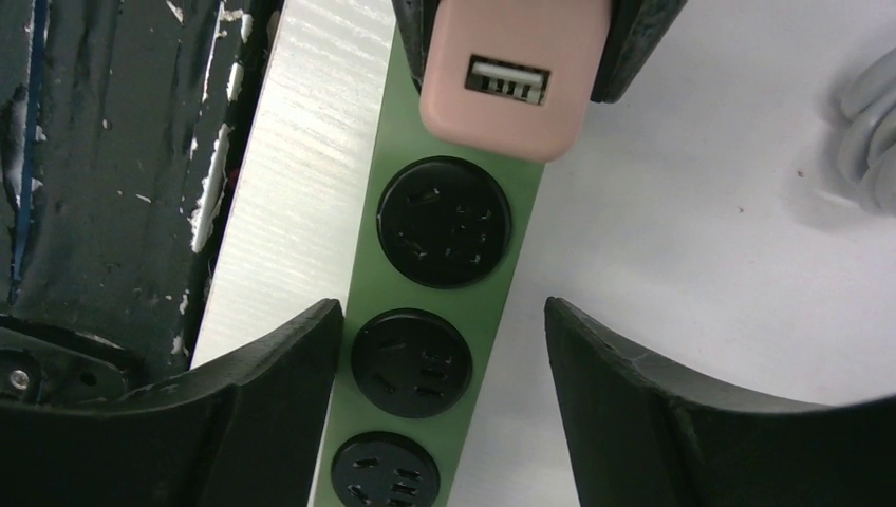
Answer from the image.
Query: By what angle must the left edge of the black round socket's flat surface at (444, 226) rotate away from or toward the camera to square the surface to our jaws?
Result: Turn it 3 degrees toward the camera
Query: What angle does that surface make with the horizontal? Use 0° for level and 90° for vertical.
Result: 1 degree
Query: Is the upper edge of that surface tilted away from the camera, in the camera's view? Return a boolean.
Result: False
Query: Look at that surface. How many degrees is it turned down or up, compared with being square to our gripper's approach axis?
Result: 32 degrees up
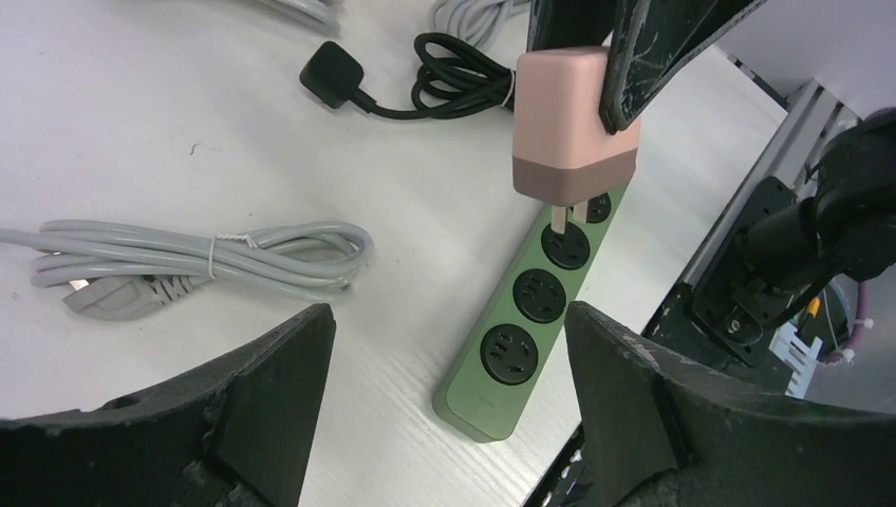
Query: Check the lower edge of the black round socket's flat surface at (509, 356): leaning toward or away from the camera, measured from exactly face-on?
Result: Toward the camera
